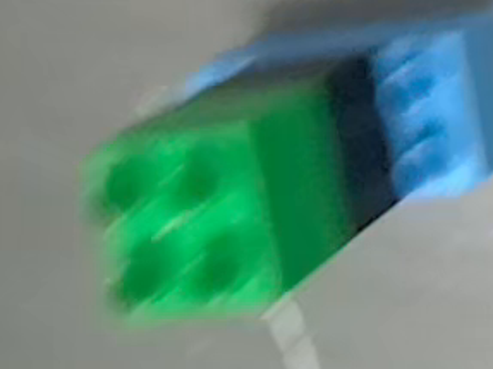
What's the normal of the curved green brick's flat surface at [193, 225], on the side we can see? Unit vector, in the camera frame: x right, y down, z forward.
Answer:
x=-0.62, y=0.35, z=-0.71
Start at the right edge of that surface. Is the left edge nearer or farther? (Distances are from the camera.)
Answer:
Farther
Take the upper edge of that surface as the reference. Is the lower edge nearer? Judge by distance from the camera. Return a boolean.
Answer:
False
